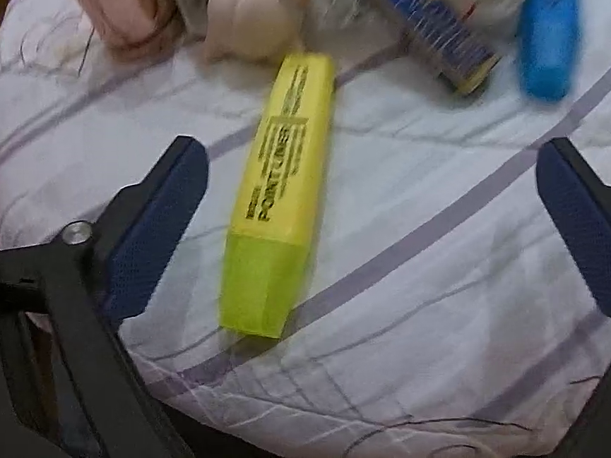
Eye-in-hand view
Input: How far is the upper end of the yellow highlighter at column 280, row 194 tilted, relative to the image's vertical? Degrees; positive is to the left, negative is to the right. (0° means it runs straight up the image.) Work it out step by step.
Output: Ends: upper column 314, row 52; lower column 250, row 334
Result: -13
